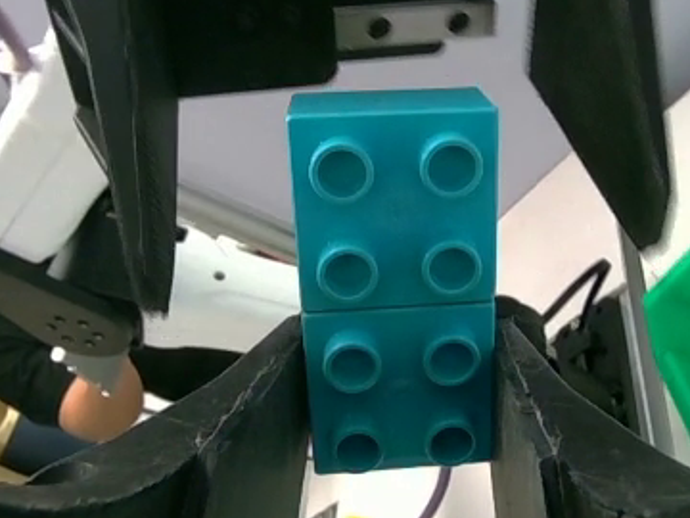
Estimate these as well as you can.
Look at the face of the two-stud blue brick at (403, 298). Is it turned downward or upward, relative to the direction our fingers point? upward
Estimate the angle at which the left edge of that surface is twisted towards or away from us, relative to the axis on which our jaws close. towards us by 5°
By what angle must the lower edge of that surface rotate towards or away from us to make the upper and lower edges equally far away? turn it towards us by 23°
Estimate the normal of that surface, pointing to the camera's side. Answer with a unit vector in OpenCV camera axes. [-0.04, 0.35, -0.94]
